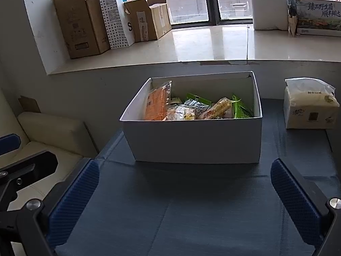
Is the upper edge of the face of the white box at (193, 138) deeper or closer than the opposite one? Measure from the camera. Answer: Closer
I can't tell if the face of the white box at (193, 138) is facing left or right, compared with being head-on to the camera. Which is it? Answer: Left
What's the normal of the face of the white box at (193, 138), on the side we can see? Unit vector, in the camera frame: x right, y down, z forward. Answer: [-0.24, 0.62, -0.75]
